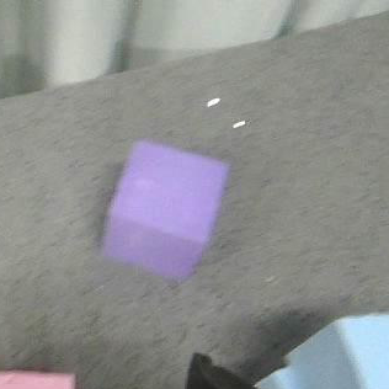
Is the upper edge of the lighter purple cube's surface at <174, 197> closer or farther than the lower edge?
Farther.

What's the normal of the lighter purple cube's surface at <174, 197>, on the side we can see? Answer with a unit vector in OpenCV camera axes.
[0.24, -0.51, -0.83]

